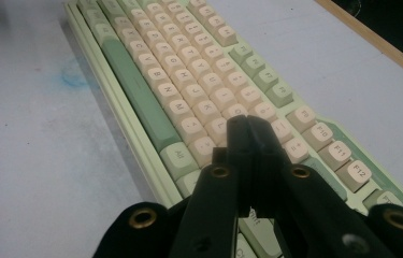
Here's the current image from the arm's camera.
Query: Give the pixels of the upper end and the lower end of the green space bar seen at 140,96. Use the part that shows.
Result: 107,39 and 169,146
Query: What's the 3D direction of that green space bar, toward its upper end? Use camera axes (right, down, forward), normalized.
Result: [-0.50, -0.75, 0.45]
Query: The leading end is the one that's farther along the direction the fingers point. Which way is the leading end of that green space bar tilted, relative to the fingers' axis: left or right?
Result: left
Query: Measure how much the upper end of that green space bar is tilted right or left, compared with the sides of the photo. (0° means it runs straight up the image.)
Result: 30 degrees left
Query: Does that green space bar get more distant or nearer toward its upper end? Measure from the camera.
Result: more distant
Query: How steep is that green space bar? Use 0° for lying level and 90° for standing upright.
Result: 0 degrees
